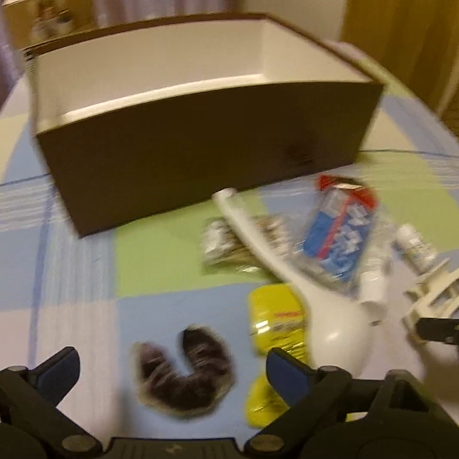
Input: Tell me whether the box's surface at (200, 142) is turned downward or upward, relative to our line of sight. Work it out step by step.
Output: Normal (right, down, forward): x=0.43, y=0.73, z=-0.53
Result: Down
